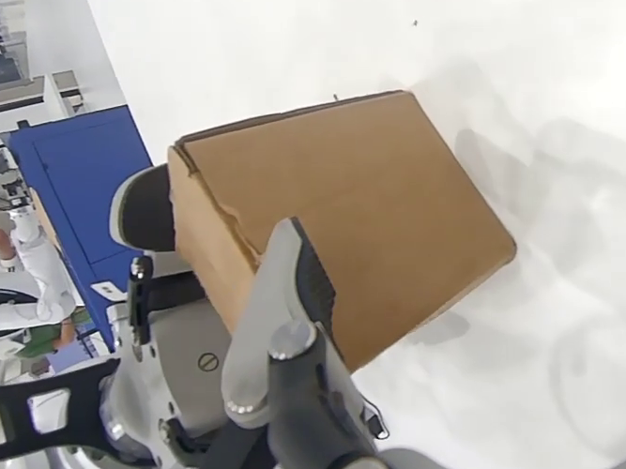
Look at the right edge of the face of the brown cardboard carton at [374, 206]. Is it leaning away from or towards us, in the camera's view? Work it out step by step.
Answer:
Normal (right, down, forward): x=0.21, y=-0.35, z=-0.91
Result: Away from us
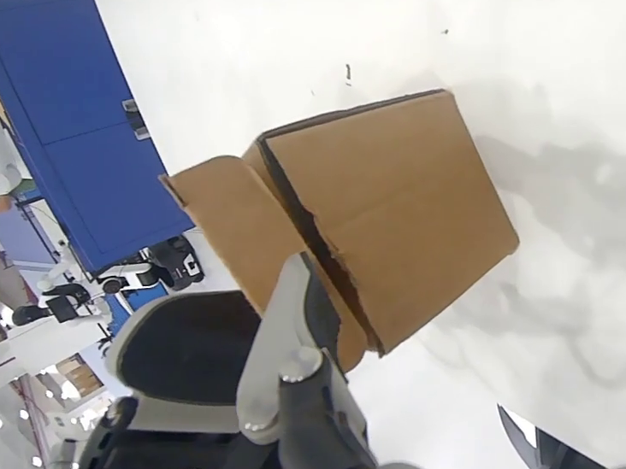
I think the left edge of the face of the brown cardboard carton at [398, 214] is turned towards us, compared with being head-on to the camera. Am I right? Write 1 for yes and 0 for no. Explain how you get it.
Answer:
Normal (right, down, forward): x=0.31, y=-0.08, z=-0.95
Result: 1
